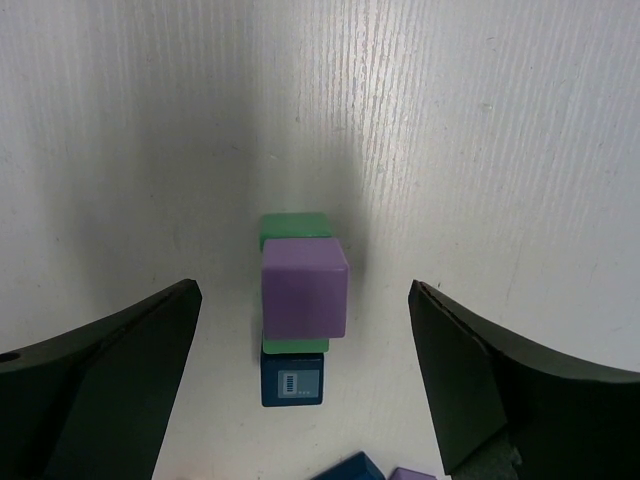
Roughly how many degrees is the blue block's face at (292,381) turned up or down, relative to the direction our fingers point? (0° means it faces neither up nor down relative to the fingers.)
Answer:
32 deg up
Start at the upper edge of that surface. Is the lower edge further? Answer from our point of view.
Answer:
yes
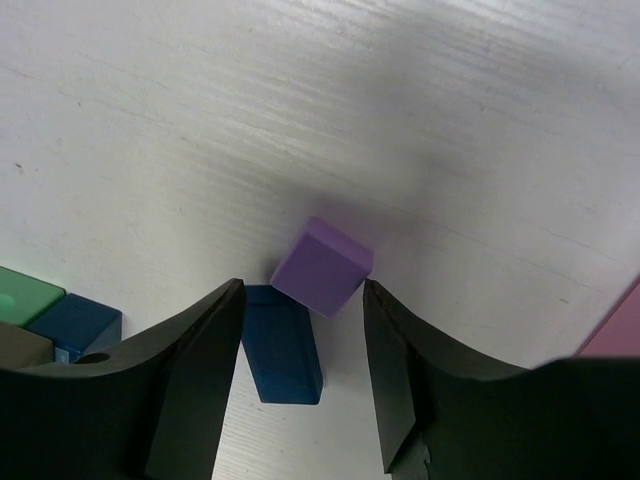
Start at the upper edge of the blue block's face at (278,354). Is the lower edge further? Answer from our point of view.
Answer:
yes
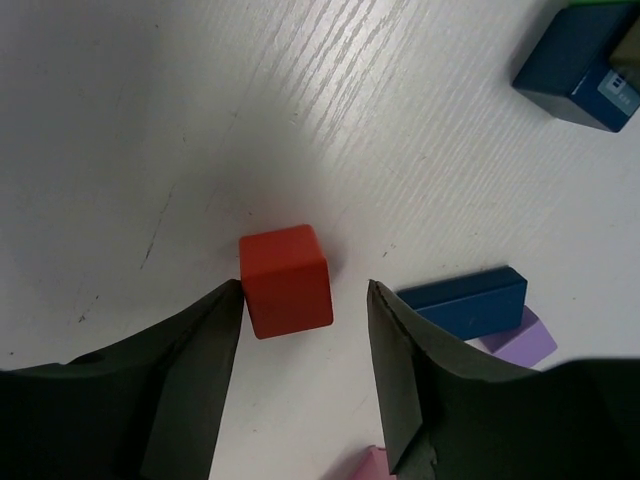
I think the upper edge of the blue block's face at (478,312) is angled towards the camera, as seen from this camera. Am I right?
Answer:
yes
